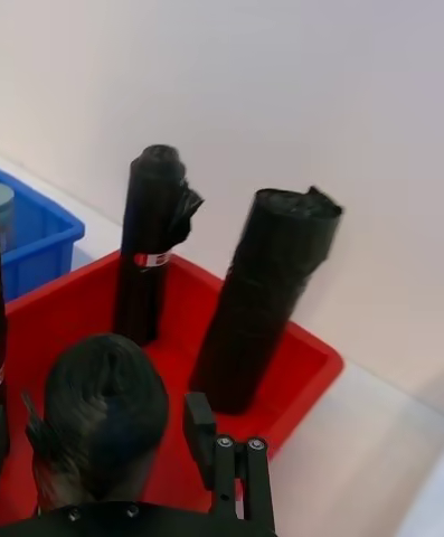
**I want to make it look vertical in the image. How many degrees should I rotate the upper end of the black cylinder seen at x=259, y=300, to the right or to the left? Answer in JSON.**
{"turn": "left", "degrees": 22}

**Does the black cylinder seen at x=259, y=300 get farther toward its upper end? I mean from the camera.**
No.

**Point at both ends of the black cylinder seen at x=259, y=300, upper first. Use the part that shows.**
x=305, y=185 and x=214, y=410

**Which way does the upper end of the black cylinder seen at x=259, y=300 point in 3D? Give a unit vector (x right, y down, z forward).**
[0.26, -0.82, -0.51]

